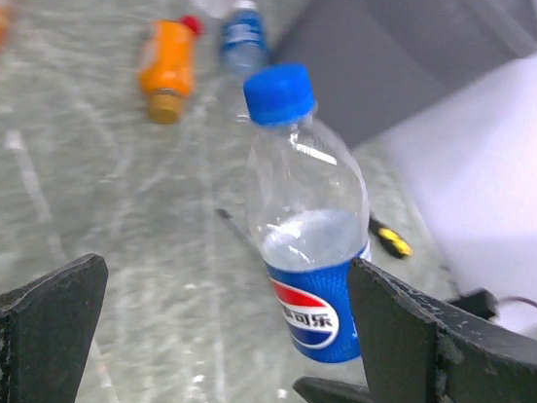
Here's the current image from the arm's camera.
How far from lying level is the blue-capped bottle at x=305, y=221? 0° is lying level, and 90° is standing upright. 31°
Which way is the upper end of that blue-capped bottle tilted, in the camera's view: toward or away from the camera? Toward the camera
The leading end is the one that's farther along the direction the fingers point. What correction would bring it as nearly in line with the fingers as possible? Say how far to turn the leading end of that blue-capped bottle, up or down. Turn it 64° down
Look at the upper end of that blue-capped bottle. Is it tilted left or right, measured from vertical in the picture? Left
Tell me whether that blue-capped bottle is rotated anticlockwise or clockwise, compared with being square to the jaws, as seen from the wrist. Anticlockwise
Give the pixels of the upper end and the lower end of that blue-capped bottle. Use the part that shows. x=279, y=64 and x=330, y=383
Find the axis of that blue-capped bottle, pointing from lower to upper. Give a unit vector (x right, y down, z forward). x=-0.18, y=-0.90, z=-0.40
